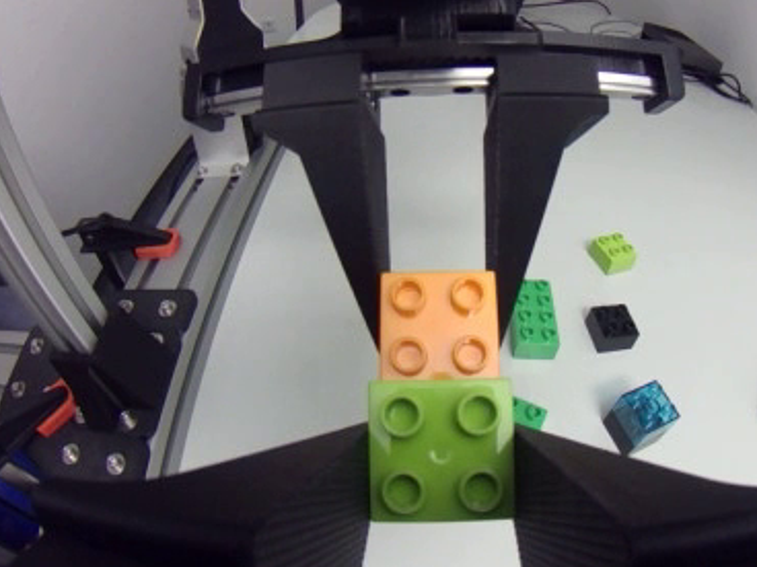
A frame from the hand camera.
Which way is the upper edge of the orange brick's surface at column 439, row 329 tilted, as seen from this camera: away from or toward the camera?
Away.
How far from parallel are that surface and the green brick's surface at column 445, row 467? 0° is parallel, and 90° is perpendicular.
5 degrees.
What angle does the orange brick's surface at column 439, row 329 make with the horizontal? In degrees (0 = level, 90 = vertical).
24 degrees.
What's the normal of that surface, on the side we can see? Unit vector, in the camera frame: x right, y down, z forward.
[-0.09, -0.33, -0.94]
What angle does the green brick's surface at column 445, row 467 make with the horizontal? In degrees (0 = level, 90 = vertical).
29 degrees.
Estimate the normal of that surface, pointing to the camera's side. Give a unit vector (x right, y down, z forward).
[-0.15, -0.25, -0.96]
